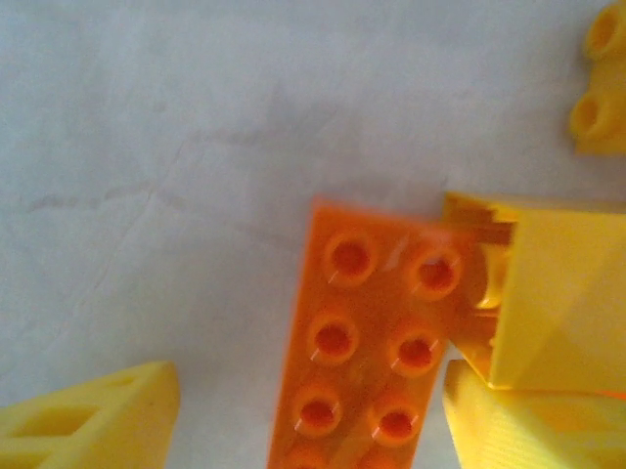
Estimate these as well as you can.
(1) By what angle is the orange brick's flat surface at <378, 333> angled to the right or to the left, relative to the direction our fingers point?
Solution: 5° left
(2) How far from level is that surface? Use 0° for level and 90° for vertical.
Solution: 7°
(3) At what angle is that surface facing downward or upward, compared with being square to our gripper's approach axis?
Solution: 13° up
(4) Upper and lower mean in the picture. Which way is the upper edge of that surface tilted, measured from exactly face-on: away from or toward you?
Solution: toward
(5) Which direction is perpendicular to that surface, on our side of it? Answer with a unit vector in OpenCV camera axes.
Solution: x=-0.07, y=0.22, z=-0.97
